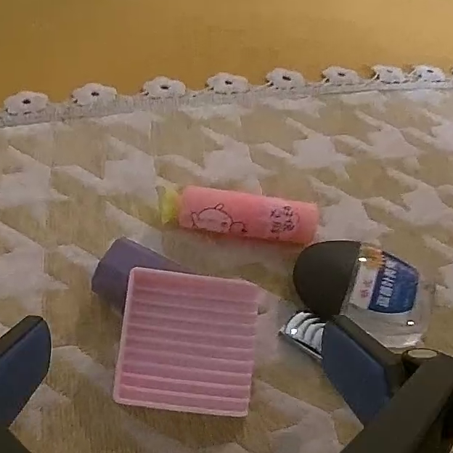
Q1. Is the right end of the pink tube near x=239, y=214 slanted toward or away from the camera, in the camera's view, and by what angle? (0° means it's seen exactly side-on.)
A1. 2° away from the camera

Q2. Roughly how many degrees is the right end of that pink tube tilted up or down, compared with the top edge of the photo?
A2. 9° down

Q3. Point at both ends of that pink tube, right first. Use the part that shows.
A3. x=317, y=227 and x=160, y=202

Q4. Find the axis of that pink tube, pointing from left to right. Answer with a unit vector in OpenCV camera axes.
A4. (0.99, 0.16, 0.01)

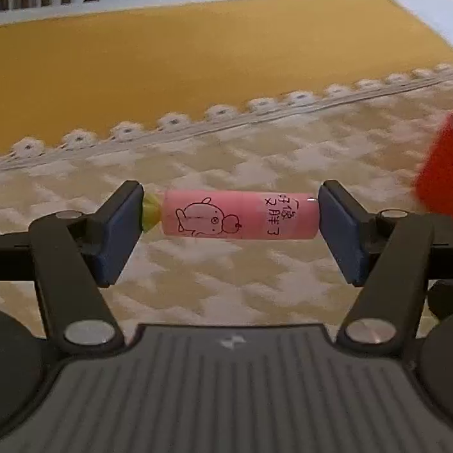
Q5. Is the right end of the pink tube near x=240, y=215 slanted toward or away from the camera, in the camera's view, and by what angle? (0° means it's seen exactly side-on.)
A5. 1° toward the camera

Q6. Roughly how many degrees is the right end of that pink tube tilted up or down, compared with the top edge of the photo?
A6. 3° down

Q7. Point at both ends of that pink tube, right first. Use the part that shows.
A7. x=318, y=218 and x=161, y=210

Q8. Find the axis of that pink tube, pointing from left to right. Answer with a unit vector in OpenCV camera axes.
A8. (1.00, 0.06, -0.04)

